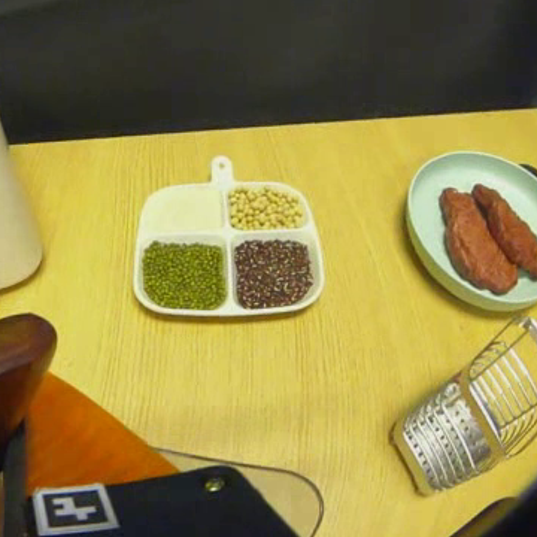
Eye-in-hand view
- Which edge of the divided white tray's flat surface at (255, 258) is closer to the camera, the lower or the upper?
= the lower edge
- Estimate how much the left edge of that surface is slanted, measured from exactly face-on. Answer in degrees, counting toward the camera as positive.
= 8
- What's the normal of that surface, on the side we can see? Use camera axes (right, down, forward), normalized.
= (0.13, -0.60, -0.79)
